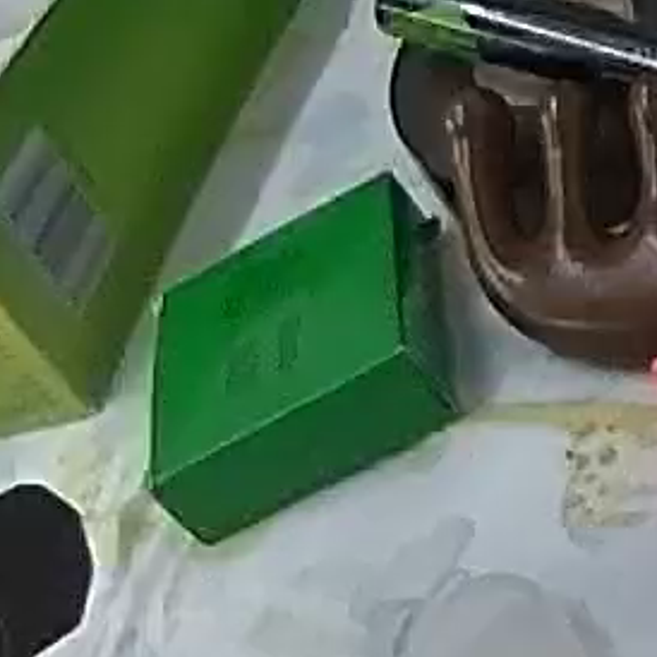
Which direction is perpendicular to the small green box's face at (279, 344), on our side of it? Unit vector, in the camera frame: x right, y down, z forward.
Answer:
[-0.52, -0.66, -0.55]
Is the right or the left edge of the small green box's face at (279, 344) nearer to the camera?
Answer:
The right edge
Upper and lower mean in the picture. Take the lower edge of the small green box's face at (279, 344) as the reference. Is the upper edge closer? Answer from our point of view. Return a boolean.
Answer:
False
